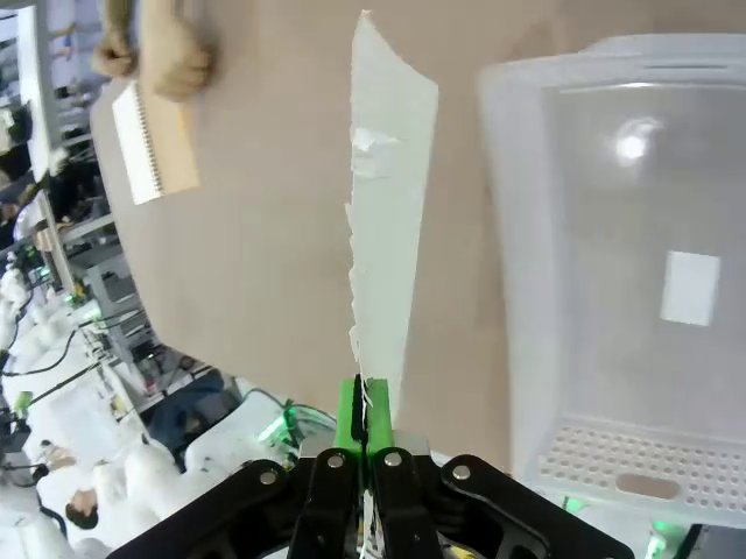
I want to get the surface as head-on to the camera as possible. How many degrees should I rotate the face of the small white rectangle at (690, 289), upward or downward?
turn it upward by 24 degrees
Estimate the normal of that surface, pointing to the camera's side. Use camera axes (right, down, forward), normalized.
(-0.63, 0.40, -0.67)
